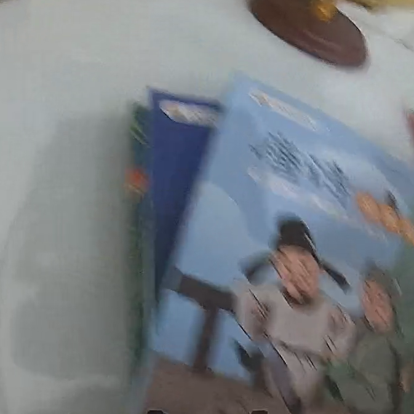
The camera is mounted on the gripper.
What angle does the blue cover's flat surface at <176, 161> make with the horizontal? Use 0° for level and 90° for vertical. 1°
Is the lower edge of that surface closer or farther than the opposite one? Closer
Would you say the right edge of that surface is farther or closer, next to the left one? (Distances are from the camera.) Farther
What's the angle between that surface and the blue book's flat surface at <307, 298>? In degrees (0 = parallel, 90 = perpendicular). 3°
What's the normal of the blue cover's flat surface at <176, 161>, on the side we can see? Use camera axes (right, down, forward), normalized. (0.29, -0.53, -0.80)
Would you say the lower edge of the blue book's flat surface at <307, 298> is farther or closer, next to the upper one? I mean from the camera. Closer
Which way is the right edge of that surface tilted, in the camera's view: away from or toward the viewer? Away from the viewer
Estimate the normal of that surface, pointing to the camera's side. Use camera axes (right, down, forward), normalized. (0.31, -0.48, -0.82)
